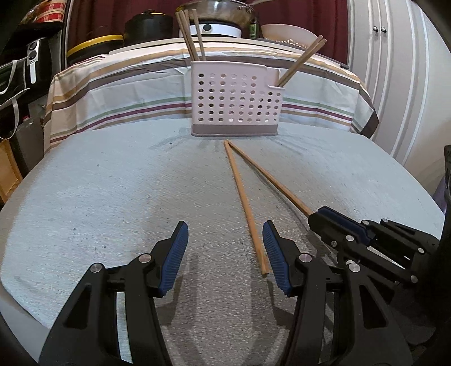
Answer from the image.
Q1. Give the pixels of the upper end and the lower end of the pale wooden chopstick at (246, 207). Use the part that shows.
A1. (225, 140) and (266, 274)

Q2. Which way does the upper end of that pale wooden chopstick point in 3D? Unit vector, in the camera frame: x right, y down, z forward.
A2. (-0.13, -0.62, 0.78)

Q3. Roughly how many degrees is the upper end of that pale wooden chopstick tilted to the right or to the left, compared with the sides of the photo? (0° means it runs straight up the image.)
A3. 17° left.

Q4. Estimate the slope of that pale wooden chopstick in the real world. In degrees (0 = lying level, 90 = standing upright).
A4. 1°.

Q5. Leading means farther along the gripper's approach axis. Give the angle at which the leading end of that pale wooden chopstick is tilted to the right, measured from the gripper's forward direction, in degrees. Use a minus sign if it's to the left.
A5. -8

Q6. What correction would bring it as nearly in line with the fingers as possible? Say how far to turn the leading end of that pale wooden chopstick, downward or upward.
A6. Turn it 23° down.

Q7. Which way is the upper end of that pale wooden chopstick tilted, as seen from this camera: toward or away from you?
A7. Away.

